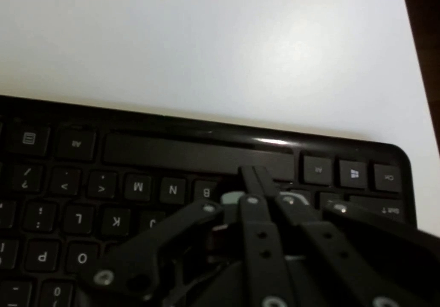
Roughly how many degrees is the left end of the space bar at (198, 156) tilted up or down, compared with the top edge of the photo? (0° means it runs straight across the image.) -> 4 degrees up
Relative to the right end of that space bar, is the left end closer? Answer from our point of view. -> yep
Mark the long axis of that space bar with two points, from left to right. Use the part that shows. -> (103, 150) and (295, 163)
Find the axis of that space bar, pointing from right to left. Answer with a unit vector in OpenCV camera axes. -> x=-0.97, y=-0.07, z=-0.24
